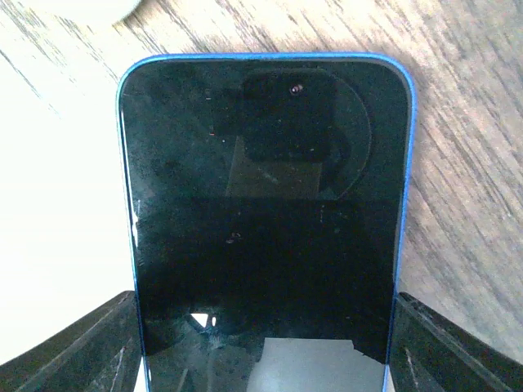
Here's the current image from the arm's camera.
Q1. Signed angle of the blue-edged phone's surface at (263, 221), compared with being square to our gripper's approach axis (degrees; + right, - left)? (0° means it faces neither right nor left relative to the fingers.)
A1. -1

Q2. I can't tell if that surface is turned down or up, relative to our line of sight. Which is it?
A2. Down

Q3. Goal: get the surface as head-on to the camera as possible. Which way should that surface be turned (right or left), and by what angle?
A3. Turn it 1 degree right

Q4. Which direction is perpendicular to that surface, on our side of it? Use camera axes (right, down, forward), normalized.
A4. [-0.03, 0.20, -0.98]

